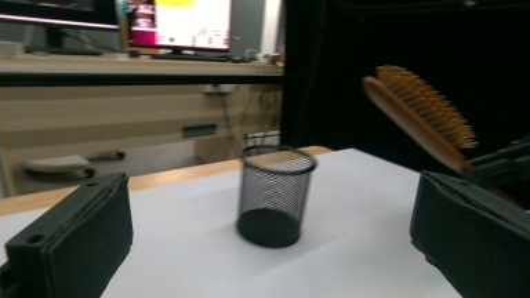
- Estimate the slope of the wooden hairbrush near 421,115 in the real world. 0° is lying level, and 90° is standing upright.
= 36 deg
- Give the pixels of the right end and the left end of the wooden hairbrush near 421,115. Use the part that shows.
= 473,166 and 373,69
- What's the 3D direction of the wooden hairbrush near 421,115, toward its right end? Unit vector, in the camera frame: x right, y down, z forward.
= [0.70, 0.71, -0.03]
